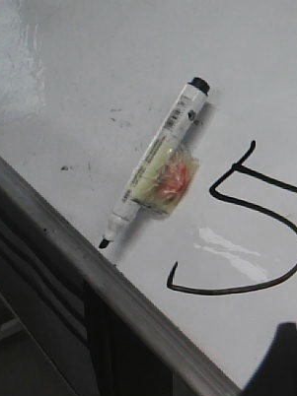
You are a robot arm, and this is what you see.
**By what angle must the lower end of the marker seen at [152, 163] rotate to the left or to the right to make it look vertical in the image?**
turn it to the right by 32°

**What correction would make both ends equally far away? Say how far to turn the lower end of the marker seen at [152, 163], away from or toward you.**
turn it away from me by 8°

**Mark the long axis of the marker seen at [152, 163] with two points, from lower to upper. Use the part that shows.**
[99, 247] and [203, 79]

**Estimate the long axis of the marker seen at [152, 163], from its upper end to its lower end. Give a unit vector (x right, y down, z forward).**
x=-0.50, y=0.86, z=-0.07

